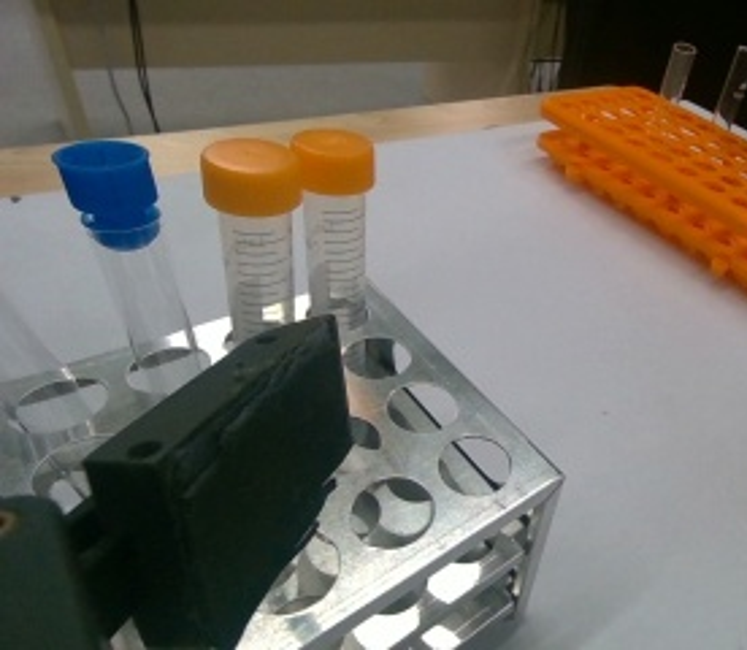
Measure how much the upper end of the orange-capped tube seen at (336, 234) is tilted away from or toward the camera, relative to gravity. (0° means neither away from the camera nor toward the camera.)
0°
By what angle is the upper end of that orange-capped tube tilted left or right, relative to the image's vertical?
left by 2°
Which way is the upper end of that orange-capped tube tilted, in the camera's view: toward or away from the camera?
toward
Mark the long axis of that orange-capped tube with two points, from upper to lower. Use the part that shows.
(333, 130) and (340, 334)
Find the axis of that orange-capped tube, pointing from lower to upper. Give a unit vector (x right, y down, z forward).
x=0.01, y=-0.76, z=-0.65
